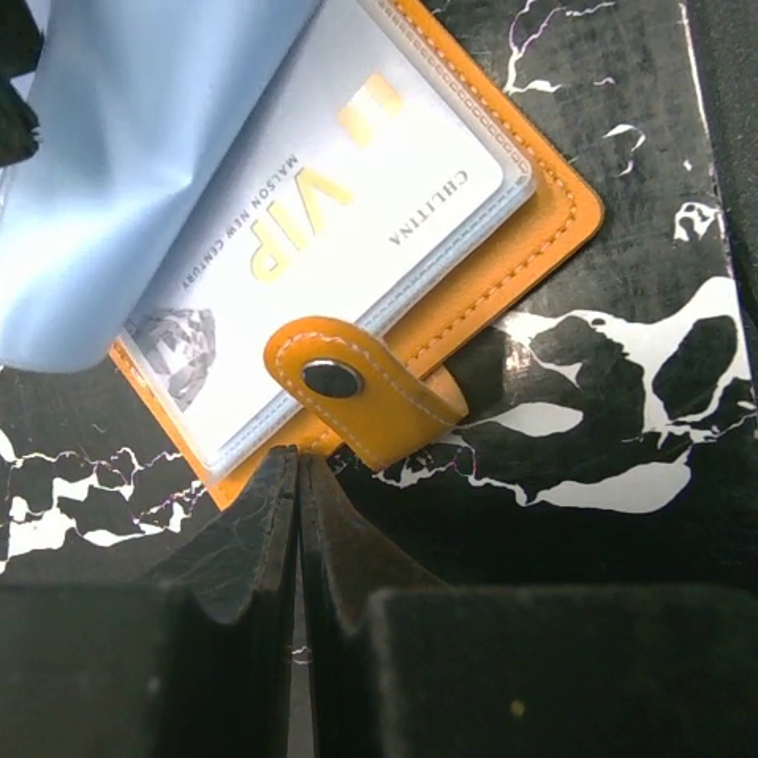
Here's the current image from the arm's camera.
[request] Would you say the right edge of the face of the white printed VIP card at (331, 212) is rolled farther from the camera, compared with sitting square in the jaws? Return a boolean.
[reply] false
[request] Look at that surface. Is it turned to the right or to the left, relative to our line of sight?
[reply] left
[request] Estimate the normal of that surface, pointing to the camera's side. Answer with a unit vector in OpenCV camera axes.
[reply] (-0.36, 0.12, -0.93)
